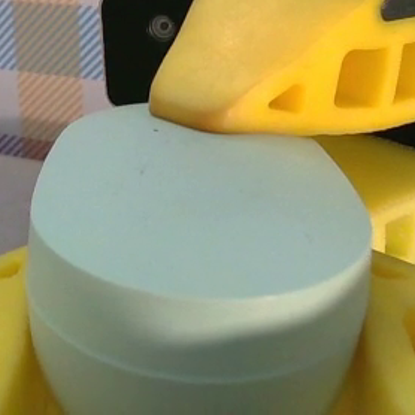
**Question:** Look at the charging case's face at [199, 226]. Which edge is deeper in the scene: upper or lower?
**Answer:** Upper.

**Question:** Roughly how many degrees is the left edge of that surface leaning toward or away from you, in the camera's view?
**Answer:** Toward by 6 deg.

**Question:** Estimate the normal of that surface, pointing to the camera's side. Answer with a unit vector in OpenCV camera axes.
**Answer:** x=0.07, y=-0.82, z=-0.56

